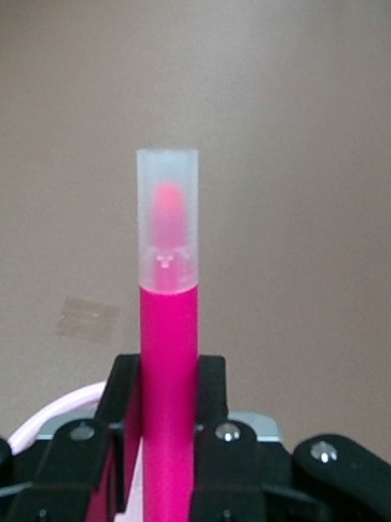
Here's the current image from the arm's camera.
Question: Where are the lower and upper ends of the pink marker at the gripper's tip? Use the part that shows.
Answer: (170, 521) and (166, 149)

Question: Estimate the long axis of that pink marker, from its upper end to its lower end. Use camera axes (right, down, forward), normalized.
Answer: [0.01, 0.99, 0.11]

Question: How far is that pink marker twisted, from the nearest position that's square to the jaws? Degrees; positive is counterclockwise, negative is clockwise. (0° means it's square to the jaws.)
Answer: 0

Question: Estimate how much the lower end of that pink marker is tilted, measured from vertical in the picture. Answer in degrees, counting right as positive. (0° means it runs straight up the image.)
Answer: 1

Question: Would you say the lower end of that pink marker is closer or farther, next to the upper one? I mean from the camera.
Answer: Farther

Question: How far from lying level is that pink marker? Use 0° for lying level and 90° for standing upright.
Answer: 42 deg

